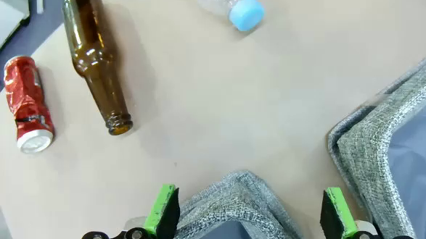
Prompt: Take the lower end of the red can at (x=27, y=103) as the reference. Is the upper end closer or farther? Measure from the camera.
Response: farther

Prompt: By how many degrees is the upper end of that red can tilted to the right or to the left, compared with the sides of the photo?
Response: 16° left

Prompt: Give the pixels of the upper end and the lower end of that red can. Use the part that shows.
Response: (x=16, y=56) and (x=43, y=149)

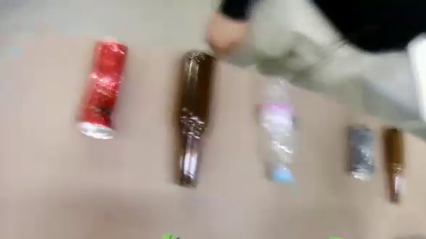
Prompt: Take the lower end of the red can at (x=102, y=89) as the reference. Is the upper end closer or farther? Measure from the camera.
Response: farther

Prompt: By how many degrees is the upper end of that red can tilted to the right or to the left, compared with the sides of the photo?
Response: 11° right

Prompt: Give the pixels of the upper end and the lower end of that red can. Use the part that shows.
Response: (x=113, y=41) and (x=94, y=138)

